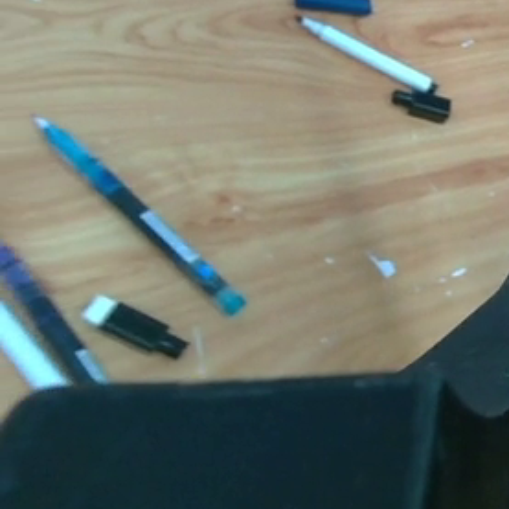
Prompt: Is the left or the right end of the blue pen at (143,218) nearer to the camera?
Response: the right end

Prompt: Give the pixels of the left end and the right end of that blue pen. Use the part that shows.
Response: (35,116) and (240,309)

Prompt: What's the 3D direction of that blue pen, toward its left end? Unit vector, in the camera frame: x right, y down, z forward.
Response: (-0.69, -0.72, 0.11)

